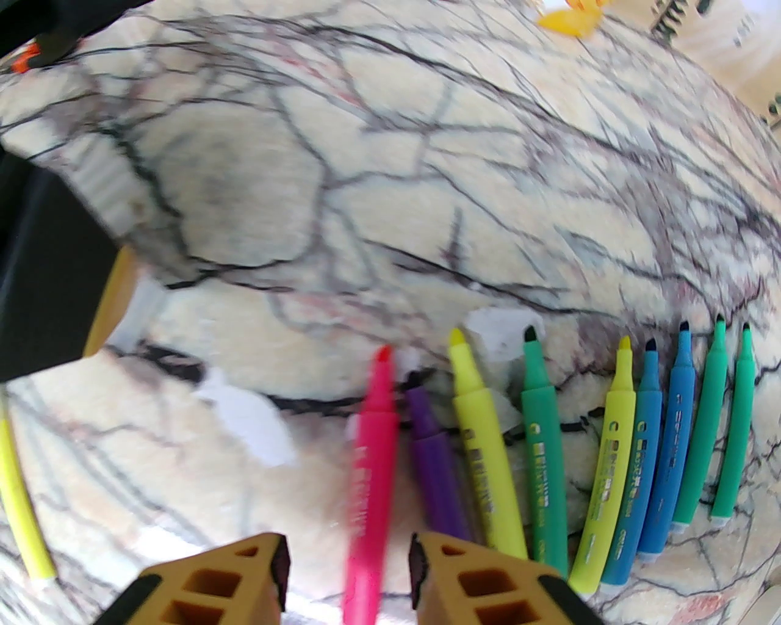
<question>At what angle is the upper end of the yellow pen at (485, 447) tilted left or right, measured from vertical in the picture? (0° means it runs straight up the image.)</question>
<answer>13 degrees left</answer>
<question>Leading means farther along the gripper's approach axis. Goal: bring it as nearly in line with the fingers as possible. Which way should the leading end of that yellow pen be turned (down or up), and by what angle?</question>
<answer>turn it 45 degrees down</answer>
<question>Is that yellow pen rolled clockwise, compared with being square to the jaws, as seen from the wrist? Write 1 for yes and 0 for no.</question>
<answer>0</answer>
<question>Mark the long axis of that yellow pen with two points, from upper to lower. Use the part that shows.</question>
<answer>(453, 329) and (509, 563)</answer>
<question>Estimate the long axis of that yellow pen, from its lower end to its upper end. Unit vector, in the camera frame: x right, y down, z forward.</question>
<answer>(-0.25, -0.93, 0.28)</answer>
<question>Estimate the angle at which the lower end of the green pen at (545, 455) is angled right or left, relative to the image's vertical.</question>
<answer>5 degrees right</answer>
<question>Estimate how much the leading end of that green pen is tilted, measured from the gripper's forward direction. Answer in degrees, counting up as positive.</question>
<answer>46</answer>
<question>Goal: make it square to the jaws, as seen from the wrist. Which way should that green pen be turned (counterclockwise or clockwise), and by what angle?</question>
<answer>turn it 7 degrees clockwise</answer>
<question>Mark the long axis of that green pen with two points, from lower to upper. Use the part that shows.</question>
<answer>(550, 580) and (526, 327)</answer>
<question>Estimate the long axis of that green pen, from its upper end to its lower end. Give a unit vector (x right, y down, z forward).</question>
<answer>(0.12, 0.95, -0.29)</answer>
